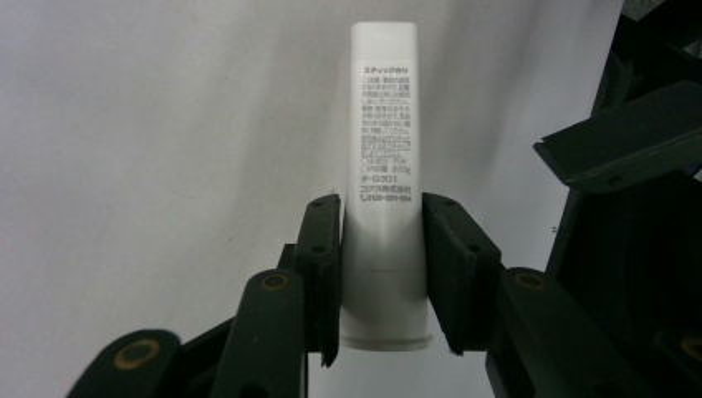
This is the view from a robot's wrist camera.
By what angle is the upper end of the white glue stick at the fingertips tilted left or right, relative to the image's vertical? 2° right
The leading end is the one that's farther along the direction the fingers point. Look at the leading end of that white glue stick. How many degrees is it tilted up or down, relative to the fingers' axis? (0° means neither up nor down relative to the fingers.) 64° up
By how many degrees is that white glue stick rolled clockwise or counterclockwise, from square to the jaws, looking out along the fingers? 3° clockwise
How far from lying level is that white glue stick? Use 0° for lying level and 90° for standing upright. 7°
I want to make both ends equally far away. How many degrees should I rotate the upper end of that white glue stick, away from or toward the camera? turn it 12° toward the camera
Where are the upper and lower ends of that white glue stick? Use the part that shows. (388, 22) and (379, 350)
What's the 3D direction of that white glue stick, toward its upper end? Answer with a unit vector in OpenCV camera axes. x=0.04, y=-0.99, z=0.14
